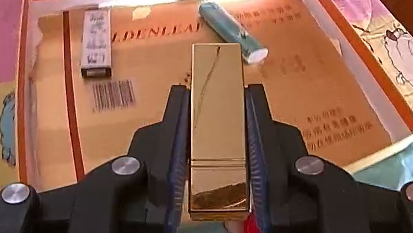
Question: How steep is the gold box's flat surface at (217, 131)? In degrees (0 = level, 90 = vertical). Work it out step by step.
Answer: Normal (right, down, forward): (0.00, -0.34, -0.94)
Up: (0.13, -0.53, -0.84)
Result: 15 degrees.

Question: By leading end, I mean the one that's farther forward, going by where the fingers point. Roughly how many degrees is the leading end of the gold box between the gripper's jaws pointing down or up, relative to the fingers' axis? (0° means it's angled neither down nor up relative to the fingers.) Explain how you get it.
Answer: Ends: upper (215, 43); lower (219, 222)
Axis, lower to upper (right, down, forward): (-0.01, -0.95, 0.32)
Fingers: (0.02, -0.55, 0.83)
Result: 38 degrees up.

